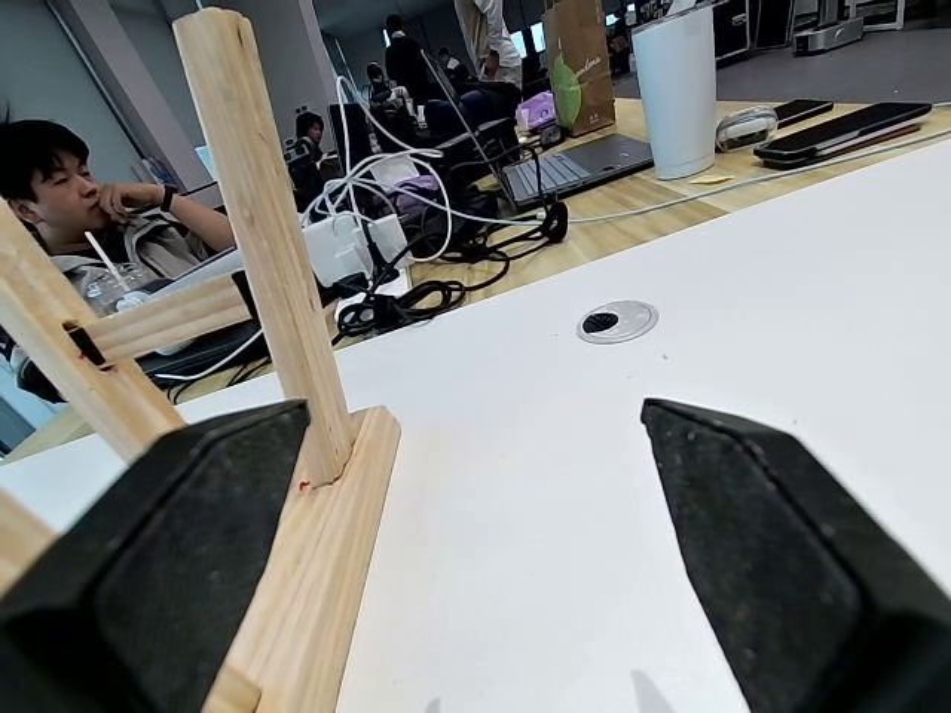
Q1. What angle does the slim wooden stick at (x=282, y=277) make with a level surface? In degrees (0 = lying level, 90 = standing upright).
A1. 75 deg

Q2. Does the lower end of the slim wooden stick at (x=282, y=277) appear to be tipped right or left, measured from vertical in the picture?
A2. Right

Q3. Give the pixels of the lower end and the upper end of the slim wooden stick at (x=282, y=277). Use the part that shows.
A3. (x=341, y=478) and (x=205, y=9)

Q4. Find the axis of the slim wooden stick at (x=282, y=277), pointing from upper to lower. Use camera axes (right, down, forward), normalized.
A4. x=0.13, y=0.94, z=0.32

